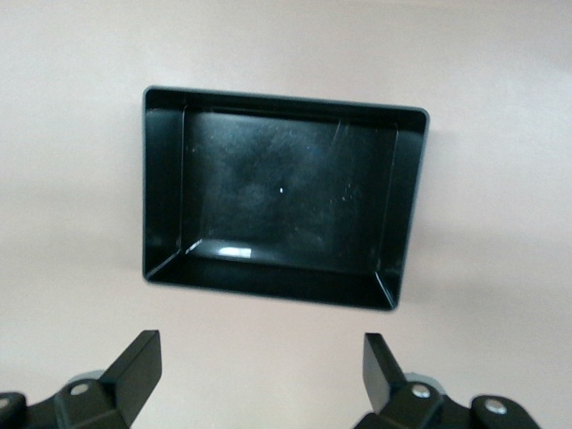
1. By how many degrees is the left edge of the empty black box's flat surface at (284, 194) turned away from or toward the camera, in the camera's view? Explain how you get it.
Normal (right, down, forward): x=-0.10, y=0.20, z=-0.98
Result: Away by 6 degrees
